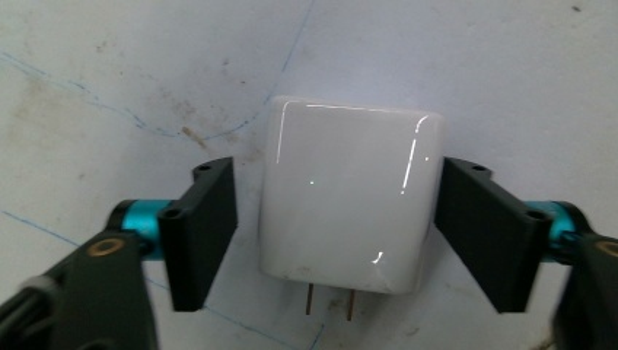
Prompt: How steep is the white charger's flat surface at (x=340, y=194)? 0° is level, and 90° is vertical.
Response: 3 degrees

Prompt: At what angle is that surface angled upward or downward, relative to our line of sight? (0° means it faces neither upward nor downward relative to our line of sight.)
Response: Downward by 7 degrees

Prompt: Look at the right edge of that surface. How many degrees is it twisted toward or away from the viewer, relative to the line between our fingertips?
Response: Toward the viewer by 4 degrees

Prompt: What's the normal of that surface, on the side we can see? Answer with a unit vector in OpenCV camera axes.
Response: (-0.07, 0.06, -1.00)

